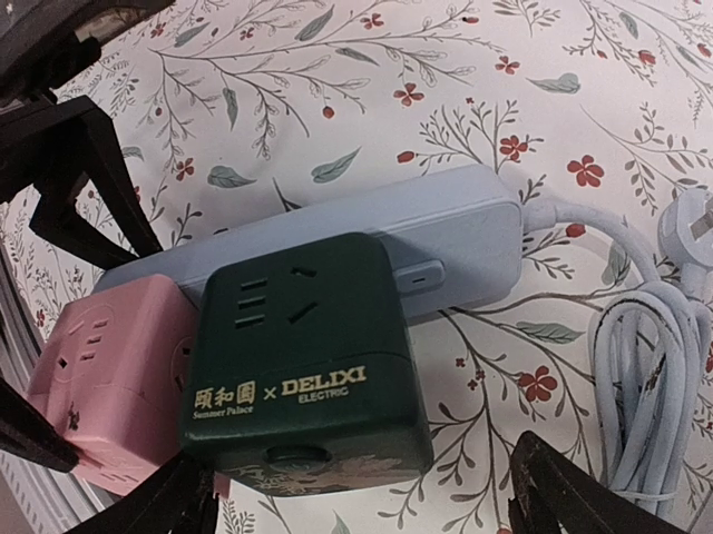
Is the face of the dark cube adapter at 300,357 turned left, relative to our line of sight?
yep
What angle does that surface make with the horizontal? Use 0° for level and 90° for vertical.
32°
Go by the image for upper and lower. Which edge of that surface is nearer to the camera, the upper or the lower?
lower
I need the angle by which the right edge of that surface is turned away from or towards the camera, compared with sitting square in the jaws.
towards by 11°
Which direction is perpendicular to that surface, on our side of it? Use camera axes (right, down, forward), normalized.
[-0.22, -0.68, -0.70]
